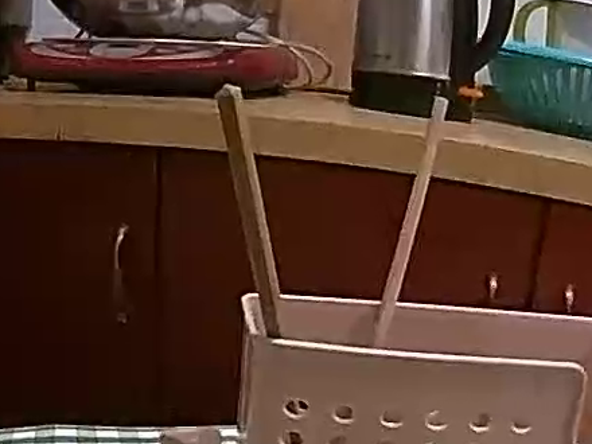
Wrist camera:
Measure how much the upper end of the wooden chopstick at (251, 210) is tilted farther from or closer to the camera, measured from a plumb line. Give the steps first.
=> Ends: upper (225, 85); lower (276, 336)
Axis, lower to upper (right, down, forward): x=-0.13, y=-0.83, z=-0.54
Up: x=0.09, y=-0.98, z=-0.20
Result: Closer by 21 degrees
